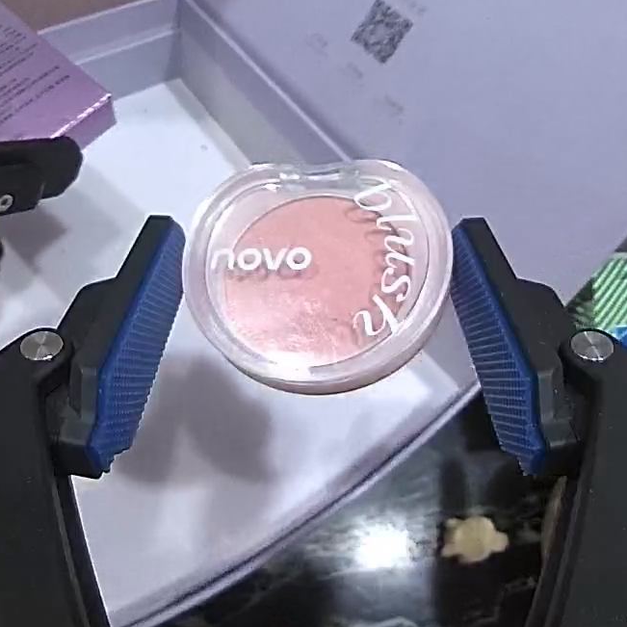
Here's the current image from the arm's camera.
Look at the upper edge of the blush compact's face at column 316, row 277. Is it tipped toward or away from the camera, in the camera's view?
away
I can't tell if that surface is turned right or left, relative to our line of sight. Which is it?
left
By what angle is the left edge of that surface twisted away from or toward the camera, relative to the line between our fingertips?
away by 8°
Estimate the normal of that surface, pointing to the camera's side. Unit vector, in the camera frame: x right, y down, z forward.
x=-0.13, y=-0.32, z=-0.94
